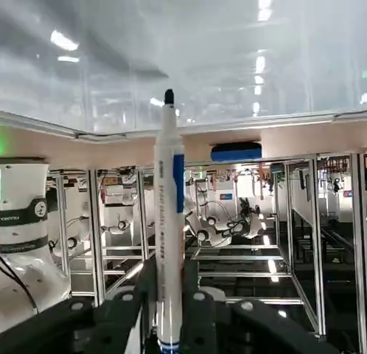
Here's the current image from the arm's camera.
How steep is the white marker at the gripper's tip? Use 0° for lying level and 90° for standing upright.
83°
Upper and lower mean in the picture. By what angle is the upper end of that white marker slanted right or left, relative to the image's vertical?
0°
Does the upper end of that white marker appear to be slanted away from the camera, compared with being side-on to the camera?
no
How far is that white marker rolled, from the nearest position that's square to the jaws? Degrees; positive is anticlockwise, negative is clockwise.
-1
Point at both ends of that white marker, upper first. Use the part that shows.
(169,89) and (169,353)
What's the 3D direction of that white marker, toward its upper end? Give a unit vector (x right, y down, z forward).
[0.01, -1.00, -0.09]
